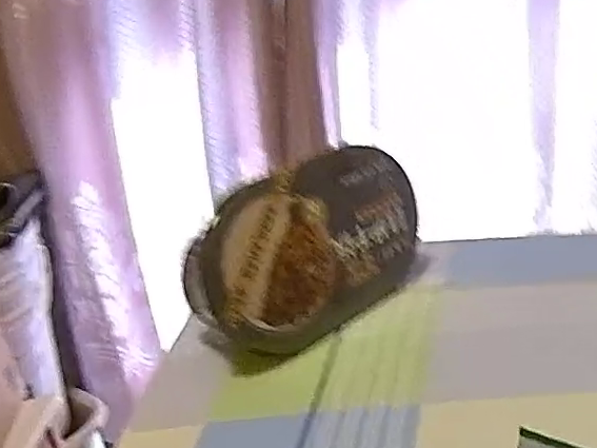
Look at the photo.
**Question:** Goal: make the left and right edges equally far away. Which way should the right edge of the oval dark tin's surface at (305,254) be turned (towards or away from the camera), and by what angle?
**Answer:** Turn it 38 degrees towards the camera

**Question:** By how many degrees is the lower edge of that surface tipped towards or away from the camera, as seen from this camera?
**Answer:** 7 degrees towards

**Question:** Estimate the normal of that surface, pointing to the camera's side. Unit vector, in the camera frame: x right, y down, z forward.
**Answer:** x=0.60, y=-0.13, z=-0.79

